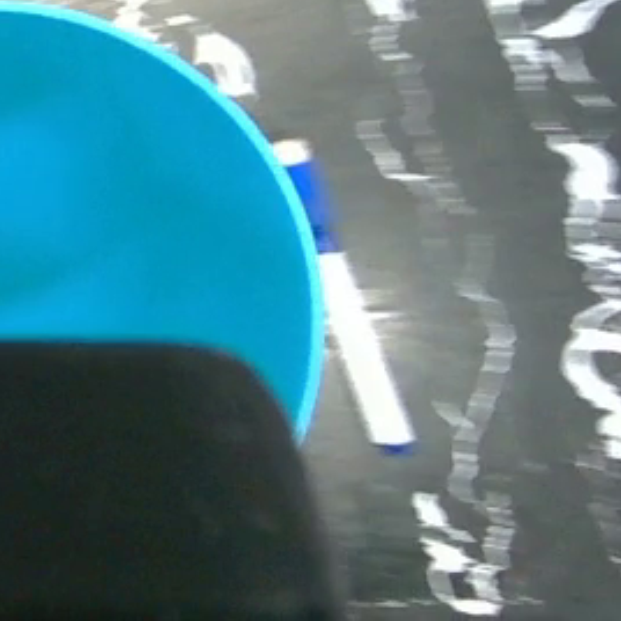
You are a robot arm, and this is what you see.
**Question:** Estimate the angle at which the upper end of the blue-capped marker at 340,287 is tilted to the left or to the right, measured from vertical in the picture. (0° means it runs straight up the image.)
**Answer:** to the left by 18 degrees

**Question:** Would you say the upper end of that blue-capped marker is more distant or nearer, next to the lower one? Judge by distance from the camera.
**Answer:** nearer

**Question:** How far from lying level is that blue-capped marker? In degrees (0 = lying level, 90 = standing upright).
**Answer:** 3 degrees

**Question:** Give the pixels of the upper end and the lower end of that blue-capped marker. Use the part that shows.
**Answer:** 291,134 and 393,453

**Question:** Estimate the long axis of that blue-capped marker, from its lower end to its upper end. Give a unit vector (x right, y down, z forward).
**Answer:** [-0.22, -0.93, -0.29]

